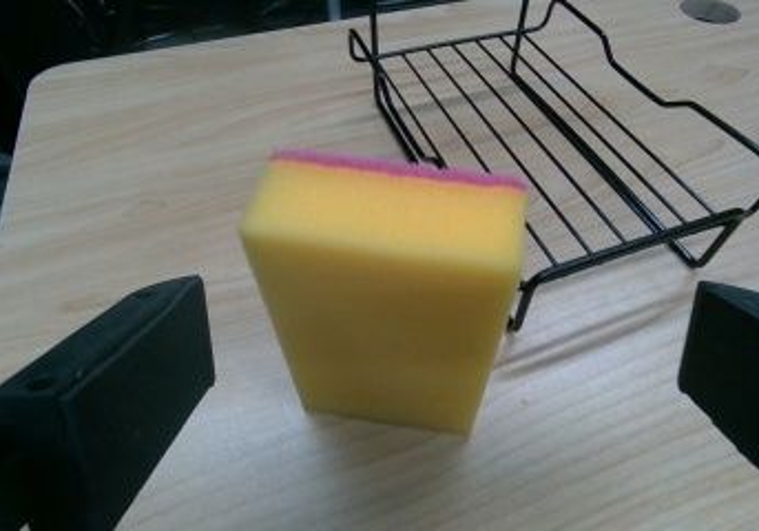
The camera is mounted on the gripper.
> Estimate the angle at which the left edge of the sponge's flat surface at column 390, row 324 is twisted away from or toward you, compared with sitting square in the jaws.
away by 8 deg
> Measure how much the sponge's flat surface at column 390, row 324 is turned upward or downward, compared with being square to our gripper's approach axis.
down by 34 deg
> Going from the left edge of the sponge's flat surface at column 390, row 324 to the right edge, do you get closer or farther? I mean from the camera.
closer
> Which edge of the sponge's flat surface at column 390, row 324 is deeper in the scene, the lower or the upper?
lower
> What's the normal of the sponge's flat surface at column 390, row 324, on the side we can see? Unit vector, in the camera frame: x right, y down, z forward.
[-0.17, 0.77, -0.62]
